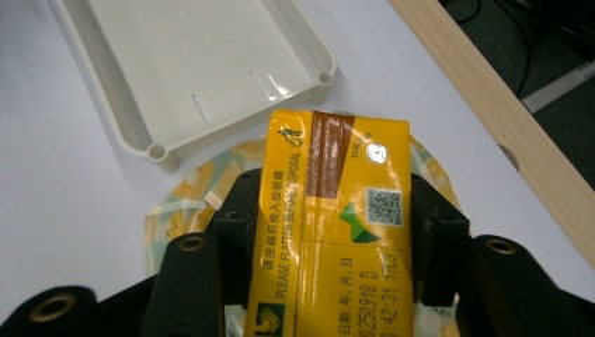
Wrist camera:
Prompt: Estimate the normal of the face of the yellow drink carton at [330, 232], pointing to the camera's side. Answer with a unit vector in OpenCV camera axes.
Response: [0.02, -0.34, -0.94]

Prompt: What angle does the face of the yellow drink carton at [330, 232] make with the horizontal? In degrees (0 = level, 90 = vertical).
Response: 7°

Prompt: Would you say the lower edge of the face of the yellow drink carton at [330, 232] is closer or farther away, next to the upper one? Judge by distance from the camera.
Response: closer

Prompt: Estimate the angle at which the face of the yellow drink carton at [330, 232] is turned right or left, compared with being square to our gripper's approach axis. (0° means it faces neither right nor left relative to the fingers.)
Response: 1° right

